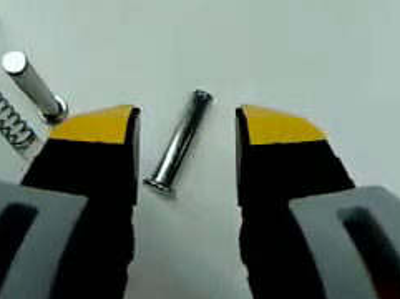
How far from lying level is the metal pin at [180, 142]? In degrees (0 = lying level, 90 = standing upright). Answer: 2°
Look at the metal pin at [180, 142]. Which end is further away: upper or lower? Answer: upper
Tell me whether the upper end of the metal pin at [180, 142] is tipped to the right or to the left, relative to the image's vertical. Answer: right
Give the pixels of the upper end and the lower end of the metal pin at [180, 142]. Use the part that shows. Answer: [204, 91] and [156, 192]
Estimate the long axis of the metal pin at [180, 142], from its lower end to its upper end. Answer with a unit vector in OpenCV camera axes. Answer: [0.36, -0.89, 0.28]
